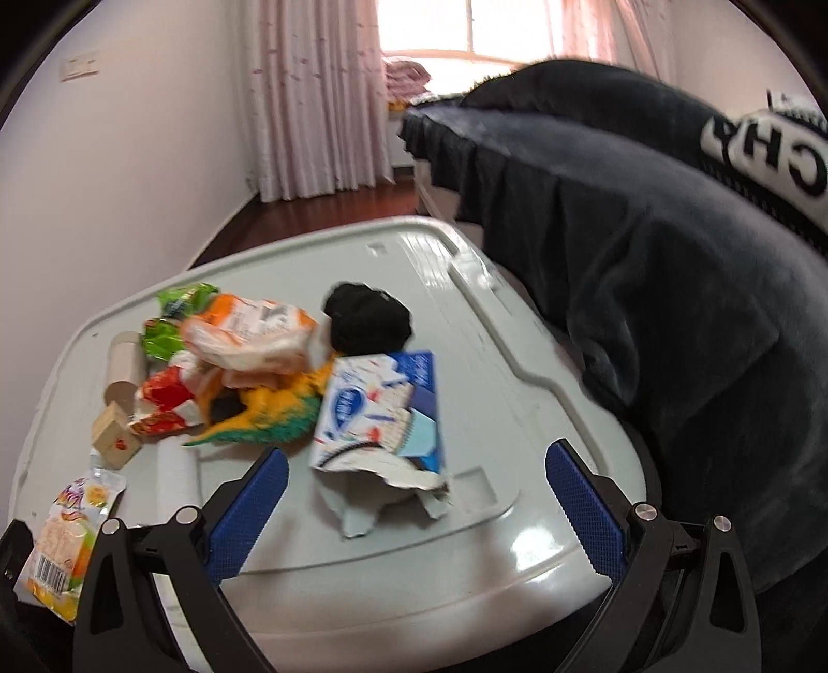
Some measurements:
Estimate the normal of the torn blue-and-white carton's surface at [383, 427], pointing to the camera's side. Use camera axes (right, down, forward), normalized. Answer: [-0.10, -0.76, -0.64]
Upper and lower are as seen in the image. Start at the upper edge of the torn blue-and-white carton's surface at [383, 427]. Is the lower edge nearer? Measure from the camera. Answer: Yes.
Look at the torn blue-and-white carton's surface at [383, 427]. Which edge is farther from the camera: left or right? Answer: The left edge.
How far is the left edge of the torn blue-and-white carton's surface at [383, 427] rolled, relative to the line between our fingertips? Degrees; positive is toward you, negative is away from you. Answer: -6
